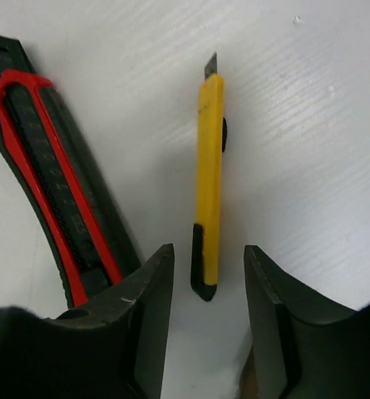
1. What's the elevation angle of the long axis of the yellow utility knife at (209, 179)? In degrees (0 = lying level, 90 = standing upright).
2°
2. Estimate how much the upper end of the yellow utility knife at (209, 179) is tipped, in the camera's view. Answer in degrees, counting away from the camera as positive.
-9
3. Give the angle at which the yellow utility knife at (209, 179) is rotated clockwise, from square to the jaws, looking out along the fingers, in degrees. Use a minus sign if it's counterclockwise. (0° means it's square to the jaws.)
4
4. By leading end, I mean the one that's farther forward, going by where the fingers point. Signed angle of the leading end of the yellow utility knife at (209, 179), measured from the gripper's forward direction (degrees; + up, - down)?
54
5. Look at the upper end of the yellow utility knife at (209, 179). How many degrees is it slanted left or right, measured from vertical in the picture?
Right by 3°
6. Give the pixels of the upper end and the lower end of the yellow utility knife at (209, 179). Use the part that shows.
(215, 53) and (202, 300)
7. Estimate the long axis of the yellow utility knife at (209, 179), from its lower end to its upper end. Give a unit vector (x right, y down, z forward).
[0.04, -0.98, -0.21]
